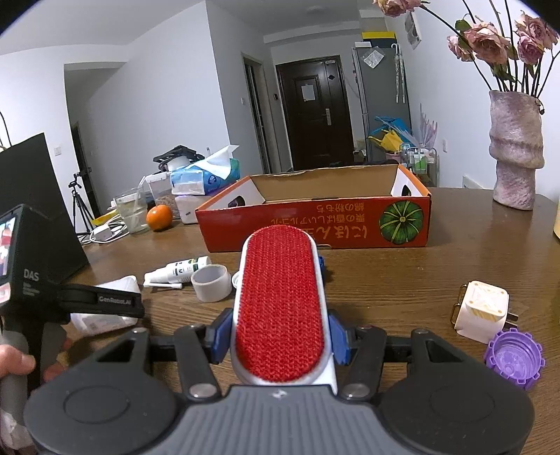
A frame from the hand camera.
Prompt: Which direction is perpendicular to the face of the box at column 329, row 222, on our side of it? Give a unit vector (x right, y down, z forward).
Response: x=-0.24, y=0.44, z=-0.86

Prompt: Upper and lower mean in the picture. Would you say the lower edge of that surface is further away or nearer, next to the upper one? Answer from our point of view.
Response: further away

